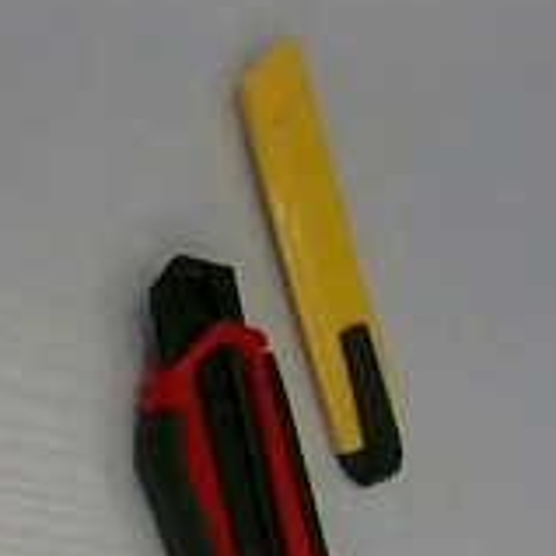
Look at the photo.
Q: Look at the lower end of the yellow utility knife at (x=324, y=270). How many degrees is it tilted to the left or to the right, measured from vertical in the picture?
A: to the right by 15 deg
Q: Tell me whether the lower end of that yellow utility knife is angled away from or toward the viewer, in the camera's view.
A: away from the viewer
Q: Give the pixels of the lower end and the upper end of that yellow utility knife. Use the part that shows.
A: (x=381, y=482) and (x=264, y=49)
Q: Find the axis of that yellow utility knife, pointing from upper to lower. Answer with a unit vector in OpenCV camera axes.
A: x=0.30, y=0.94, z=0.17
